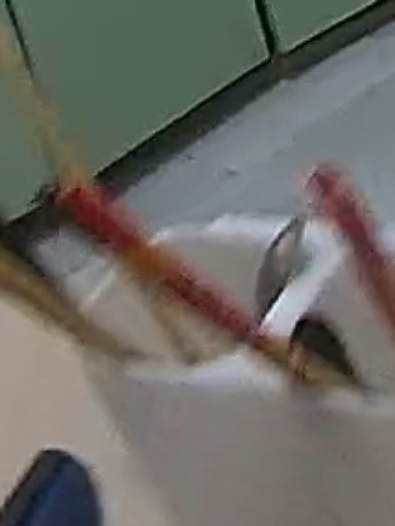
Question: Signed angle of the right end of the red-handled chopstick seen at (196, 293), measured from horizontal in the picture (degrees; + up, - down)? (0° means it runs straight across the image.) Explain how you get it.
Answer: Ends: right (336, 394); left (59, 188)
Result: -37

